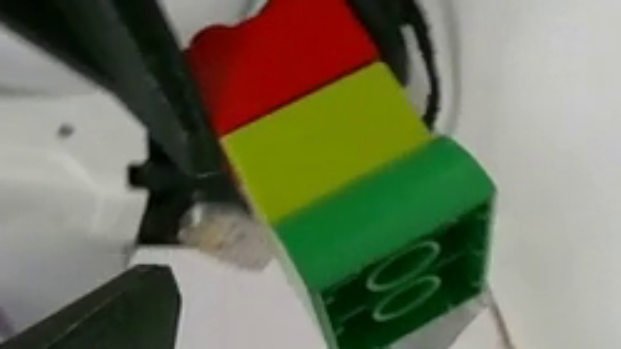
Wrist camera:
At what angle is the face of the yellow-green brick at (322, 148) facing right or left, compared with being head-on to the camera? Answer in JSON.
{"direction": "left", "degrees": 8}

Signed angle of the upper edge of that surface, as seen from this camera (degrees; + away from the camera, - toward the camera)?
29

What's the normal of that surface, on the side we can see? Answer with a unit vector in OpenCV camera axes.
[-0.13, -0.45, -0.88]

